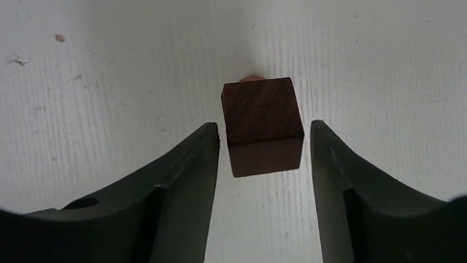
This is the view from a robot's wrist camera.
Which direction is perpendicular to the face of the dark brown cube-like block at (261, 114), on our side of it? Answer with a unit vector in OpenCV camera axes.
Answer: [-0.07, -0.28, -0.96]
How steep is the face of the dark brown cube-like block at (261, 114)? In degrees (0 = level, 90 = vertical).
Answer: 30 degrees
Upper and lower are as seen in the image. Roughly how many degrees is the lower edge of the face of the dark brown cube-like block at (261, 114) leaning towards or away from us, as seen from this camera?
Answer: 19 degrees towards us
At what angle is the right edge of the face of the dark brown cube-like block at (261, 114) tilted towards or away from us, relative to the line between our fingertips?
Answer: 3 degrees away from us
